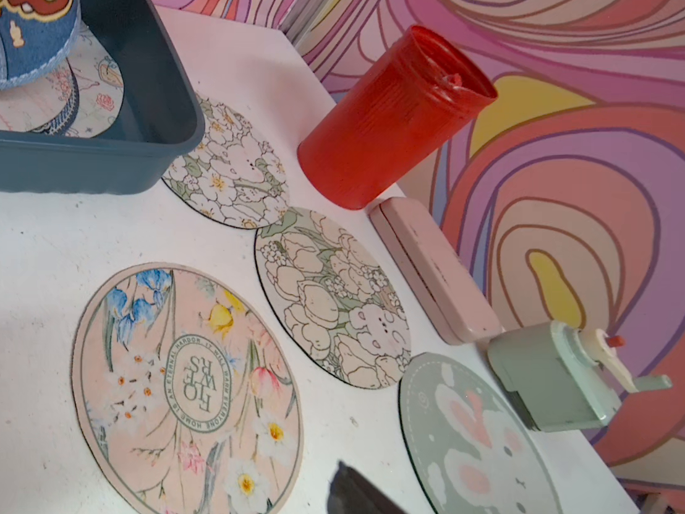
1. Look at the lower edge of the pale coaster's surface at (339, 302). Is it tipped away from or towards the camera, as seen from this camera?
towards
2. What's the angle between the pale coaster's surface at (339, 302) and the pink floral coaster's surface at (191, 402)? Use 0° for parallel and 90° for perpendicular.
0 degrees
